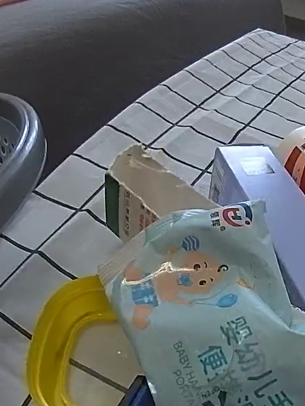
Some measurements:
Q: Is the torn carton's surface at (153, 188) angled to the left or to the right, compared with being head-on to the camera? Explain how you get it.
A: Normal (right, down, forward): x=-0.29, y=-0.53, z=-0.80
Result: To the left.
